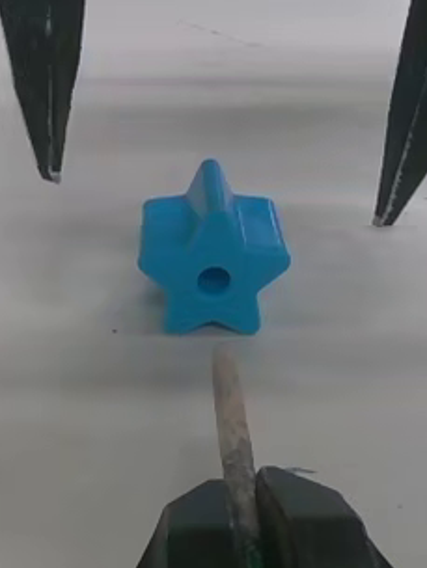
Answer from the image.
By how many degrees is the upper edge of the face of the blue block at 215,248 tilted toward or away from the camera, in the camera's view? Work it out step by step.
Normal (right, down, forward): (0.02, 0.50, -0.87)
Result: 27 degrees toward
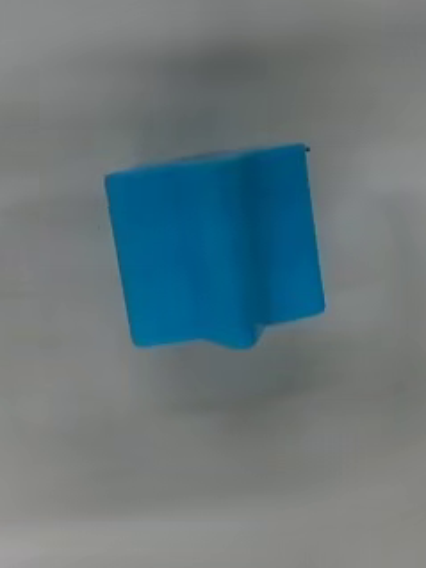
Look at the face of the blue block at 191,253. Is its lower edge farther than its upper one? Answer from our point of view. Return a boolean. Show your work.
Normal (right, down, forward): (0.07, 0.22, -0.97)
Result: true
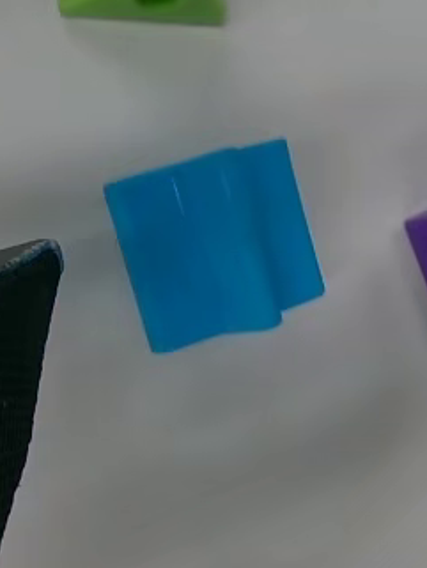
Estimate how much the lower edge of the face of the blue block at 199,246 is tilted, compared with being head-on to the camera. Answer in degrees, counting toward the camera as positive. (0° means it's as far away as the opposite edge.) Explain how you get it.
Normal (right, down, forward): (-0.02, 0.05, -1.00)
Result: 0
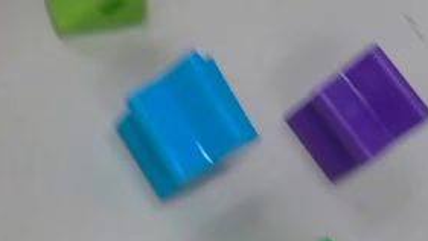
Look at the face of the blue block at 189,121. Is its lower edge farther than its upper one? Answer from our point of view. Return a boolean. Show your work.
Normal (right, down, forward): (0.03, -0.24, -0.97)
Result: false
